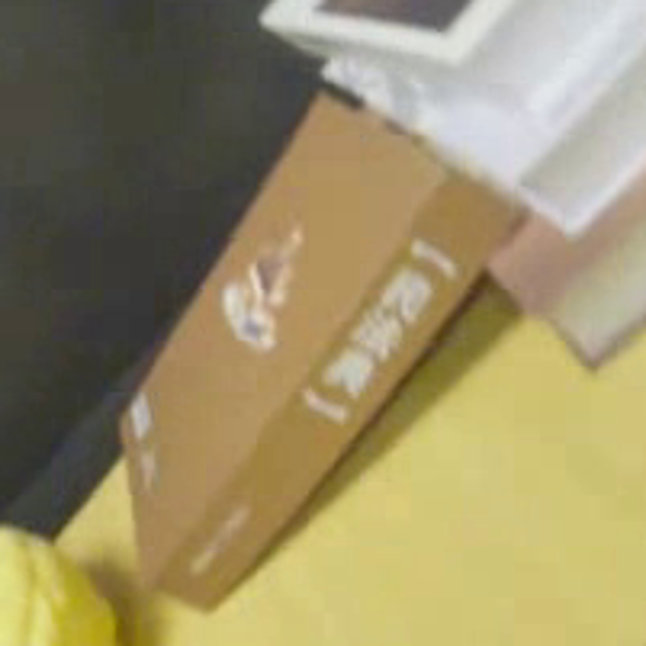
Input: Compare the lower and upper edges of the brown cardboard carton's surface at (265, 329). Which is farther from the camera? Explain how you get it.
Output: Normal (right, down, forward): x=-0.81, y=-0.43, z=-0.40
Result: The upper edge
